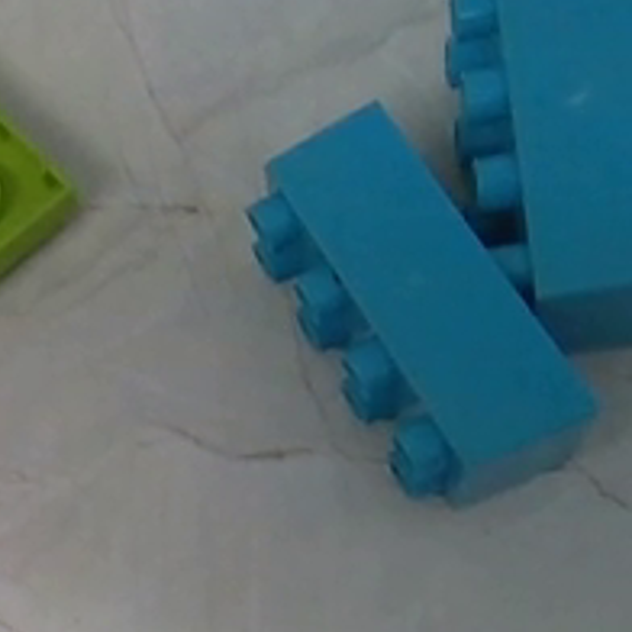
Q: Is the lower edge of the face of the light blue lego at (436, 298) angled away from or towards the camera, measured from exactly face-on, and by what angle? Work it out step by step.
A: Normal (right, down, forward): x=-0.02, y=-0.34, z=-0.94
Result: towards by 20°
